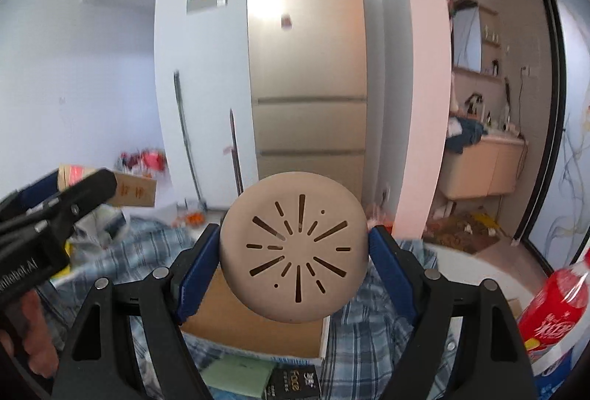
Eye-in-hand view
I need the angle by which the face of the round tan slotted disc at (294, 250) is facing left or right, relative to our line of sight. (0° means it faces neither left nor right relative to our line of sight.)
Right by 5 deg
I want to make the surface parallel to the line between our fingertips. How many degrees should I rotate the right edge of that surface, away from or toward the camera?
Turn it toward the camera by 5 deg
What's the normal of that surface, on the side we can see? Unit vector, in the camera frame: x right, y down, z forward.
[0.09, -0.19, -0.98]
